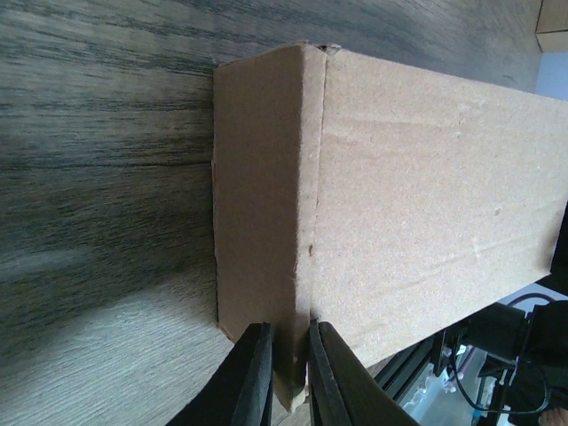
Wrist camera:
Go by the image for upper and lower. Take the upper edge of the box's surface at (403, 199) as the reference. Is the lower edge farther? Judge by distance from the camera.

Yep

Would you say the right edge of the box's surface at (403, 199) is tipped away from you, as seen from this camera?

Yep

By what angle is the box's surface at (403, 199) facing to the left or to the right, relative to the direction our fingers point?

39 deg right

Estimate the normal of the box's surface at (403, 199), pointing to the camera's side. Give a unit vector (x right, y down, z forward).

x=0.61, y=0.23, z=-0.75

